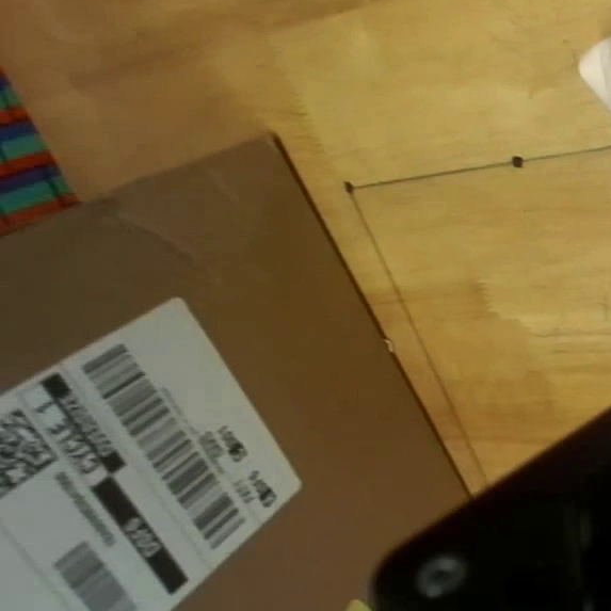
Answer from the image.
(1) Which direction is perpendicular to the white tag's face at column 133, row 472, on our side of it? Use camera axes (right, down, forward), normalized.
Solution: x=0.58, y=-0.18, z=-0.79
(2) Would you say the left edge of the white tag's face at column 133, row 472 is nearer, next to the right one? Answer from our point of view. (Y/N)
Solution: Y
